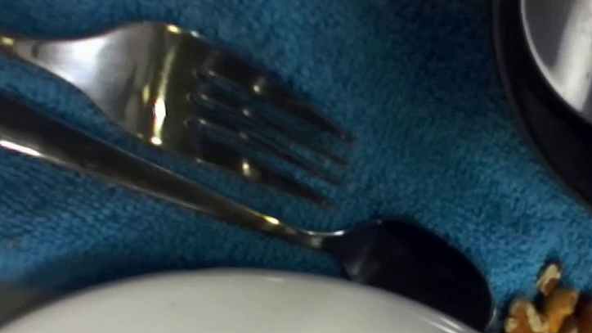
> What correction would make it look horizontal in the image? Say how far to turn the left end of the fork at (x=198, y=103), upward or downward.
Turn it 21 degrees down.
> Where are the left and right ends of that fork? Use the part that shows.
(x=2, y=27) and (x=347, y=160)
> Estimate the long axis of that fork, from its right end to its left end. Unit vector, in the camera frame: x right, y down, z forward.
x=-0.94, y=-0.33, z=0.00
